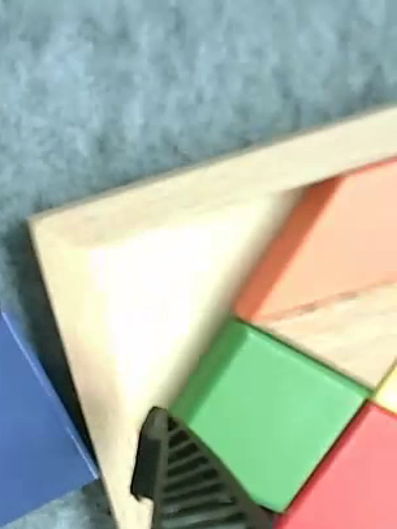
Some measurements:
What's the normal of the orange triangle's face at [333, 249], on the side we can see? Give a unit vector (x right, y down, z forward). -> (0.37, 0.20, -0.91)
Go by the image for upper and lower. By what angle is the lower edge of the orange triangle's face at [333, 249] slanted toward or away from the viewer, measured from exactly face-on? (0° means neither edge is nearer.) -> 13 deg away from the viewer
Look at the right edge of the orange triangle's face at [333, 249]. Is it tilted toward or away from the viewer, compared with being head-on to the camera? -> away from the viewer
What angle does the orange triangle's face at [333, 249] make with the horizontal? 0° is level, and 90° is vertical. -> 1 deg
